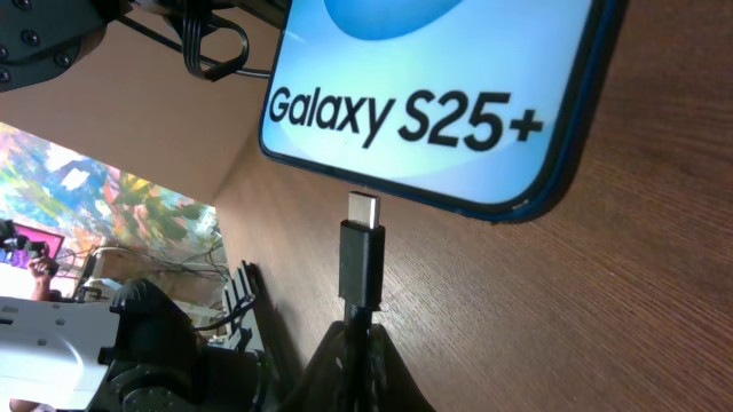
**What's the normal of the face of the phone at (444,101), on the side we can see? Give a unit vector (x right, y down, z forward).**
[-0.65, -0.14, -0.75]

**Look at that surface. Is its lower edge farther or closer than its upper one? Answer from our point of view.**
closer

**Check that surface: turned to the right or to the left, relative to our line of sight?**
left

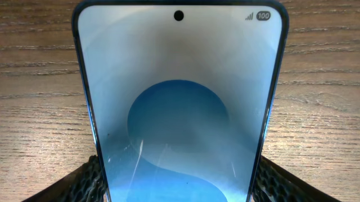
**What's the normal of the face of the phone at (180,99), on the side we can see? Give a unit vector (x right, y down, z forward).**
[-0.02, 0.37, -0.93]

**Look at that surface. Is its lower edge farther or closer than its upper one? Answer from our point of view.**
farther

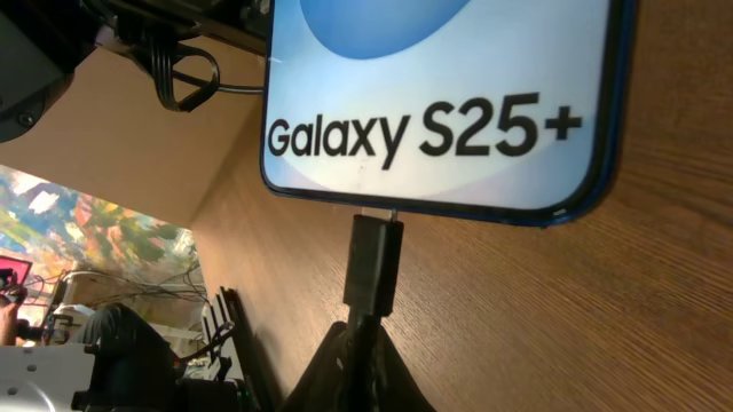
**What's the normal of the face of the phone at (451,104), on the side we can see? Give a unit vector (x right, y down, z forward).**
[-0.62, -0.04, -0.78]

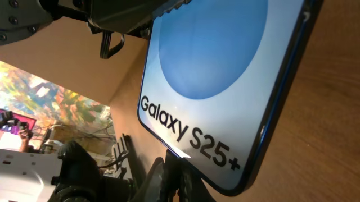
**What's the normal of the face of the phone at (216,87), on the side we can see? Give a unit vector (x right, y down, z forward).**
[-0.73, -0.04, -0.68]

